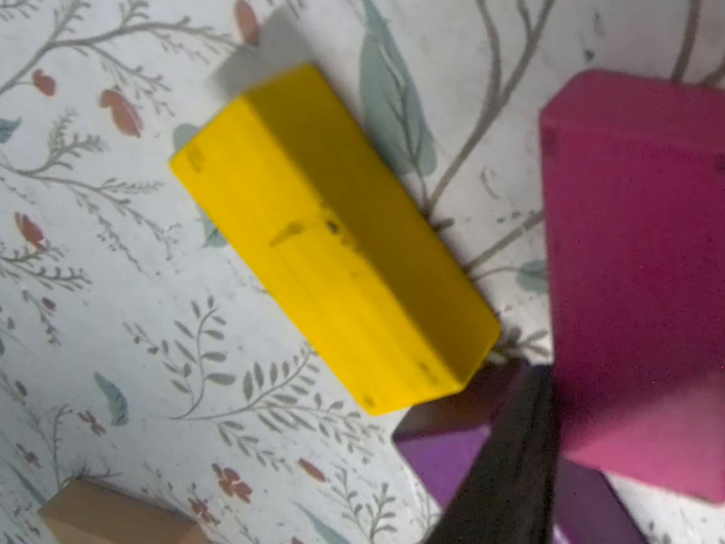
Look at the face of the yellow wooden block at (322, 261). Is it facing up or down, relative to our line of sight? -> down
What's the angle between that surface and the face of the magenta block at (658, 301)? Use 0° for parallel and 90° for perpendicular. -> 4 degrees
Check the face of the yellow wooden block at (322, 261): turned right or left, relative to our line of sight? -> left
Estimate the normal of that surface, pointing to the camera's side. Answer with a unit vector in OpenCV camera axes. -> x=-0.62, y=0.58, z=-0.52
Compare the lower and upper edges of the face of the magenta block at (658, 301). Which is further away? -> lower
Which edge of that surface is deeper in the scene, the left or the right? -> left
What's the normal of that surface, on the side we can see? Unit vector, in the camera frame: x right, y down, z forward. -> x=-0.56, y=0.60, z=-0.56
